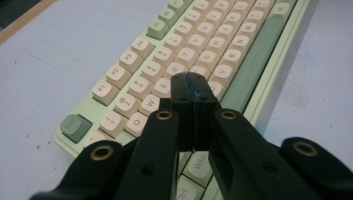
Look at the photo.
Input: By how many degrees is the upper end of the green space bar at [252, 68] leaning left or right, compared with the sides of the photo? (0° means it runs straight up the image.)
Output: 28° right
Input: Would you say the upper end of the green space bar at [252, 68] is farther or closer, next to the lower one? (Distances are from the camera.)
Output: farther
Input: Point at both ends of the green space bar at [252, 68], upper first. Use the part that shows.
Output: [278, 18] and [229, 110]
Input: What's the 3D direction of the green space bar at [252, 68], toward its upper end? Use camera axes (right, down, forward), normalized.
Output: x=0.53, y=-0.78, z=0.33
